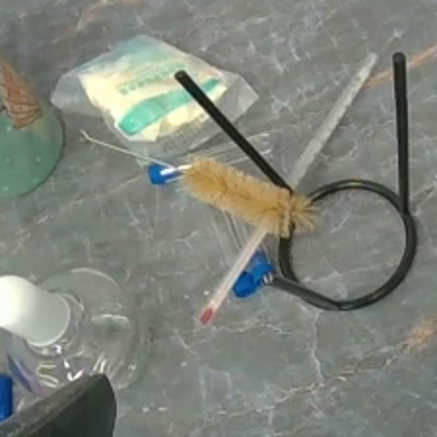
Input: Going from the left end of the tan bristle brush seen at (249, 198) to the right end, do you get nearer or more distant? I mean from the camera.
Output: Nearer.
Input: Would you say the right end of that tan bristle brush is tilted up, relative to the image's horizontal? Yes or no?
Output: No.
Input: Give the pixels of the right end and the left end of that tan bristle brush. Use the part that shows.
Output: (313, 223) and (183, 171)
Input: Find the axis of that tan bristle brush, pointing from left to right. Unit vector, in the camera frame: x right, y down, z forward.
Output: (0.74, 0.31, -0.59)
